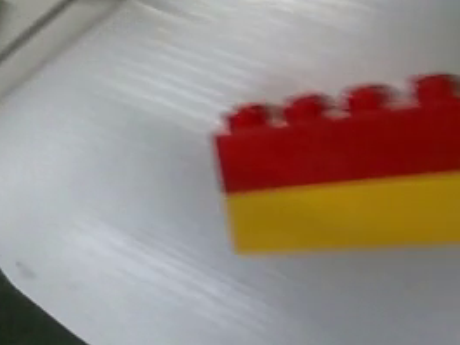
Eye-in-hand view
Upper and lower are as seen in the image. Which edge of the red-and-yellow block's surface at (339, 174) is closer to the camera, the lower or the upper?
upper
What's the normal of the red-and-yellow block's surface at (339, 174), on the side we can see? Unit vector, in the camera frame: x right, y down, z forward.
(-0.18, 0.19, -0.97)
